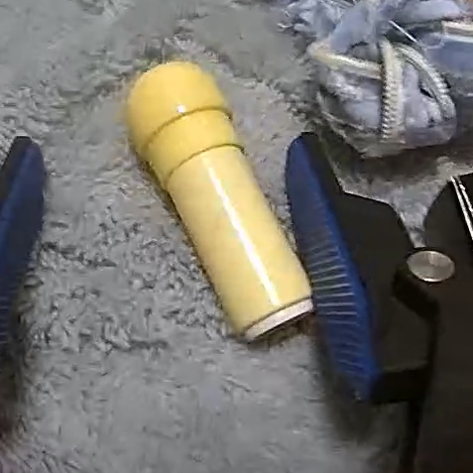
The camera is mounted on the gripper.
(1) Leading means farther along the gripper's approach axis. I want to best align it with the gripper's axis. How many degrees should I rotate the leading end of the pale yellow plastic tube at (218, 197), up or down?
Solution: turn it 37° down
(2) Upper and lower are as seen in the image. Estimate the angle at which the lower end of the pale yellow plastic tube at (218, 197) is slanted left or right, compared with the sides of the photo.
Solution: 27° right
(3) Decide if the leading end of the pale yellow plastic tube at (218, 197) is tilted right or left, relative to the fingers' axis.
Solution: left
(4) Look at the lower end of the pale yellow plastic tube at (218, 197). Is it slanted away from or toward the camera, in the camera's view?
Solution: toward
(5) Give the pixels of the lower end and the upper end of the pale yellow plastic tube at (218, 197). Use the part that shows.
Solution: (284, 326) and (153, 67)
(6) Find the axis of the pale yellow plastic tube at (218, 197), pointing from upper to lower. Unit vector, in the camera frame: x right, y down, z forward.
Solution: x=0.44, y=0.88, z=-0.19
